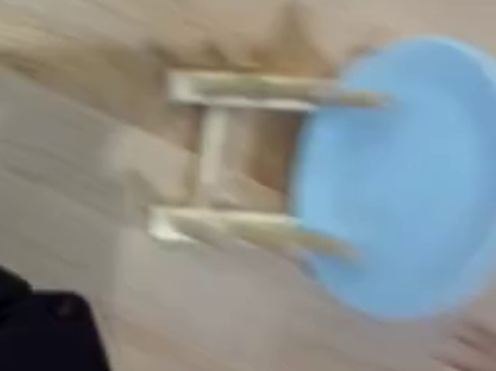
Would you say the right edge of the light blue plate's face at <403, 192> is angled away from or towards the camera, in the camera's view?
towards

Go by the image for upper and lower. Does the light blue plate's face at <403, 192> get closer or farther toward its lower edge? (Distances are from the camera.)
closer

